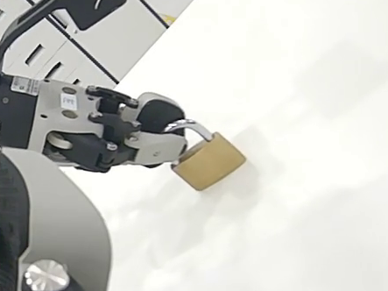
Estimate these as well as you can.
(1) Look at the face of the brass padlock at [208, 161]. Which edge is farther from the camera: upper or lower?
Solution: Lower
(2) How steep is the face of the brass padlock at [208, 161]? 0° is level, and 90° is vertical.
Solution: 86°
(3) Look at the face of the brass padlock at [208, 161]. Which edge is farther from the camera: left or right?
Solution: Right
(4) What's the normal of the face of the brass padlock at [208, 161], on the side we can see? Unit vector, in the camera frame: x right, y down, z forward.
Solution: (0.19, 0.46, -0.87)
